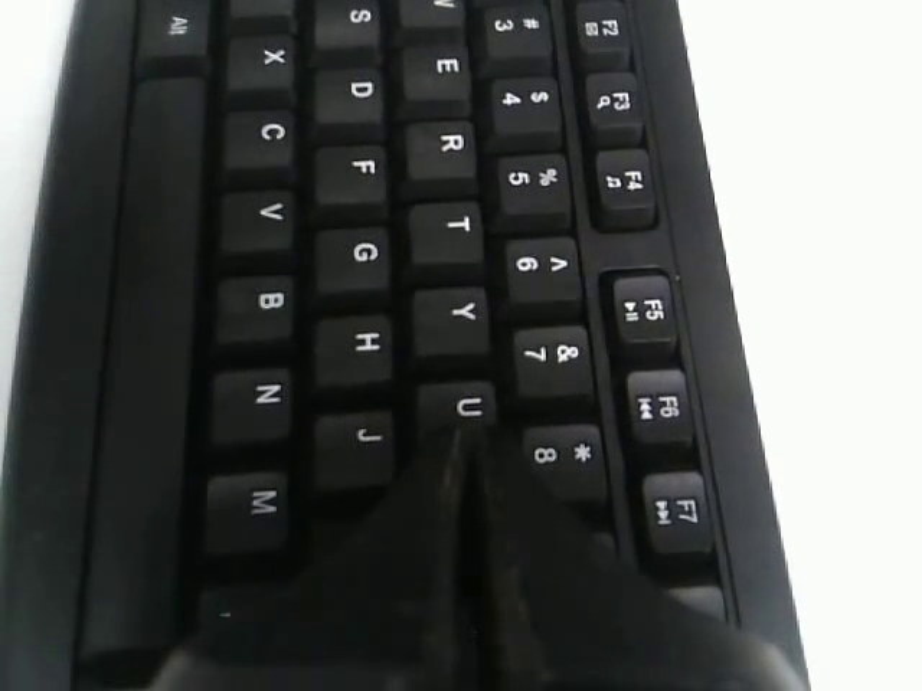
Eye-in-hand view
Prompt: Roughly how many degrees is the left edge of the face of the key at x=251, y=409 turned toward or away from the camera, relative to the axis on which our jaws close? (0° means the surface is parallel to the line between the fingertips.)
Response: 0°

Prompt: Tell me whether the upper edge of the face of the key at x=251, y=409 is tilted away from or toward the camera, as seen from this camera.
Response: away from the camera

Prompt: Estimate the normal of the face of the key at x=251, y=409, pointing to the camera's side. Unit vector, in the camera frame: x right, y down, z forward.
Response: (0.02, -0.28, -0.96)

